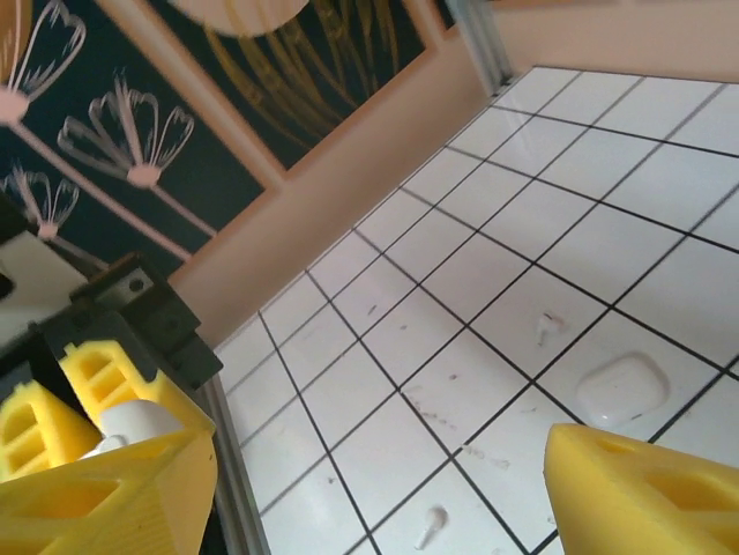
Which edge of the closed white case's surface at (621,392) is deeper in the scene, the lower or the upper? upper
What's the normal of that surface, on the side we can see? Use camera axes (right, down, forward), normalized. (-0.52, -0.58, -0.63)
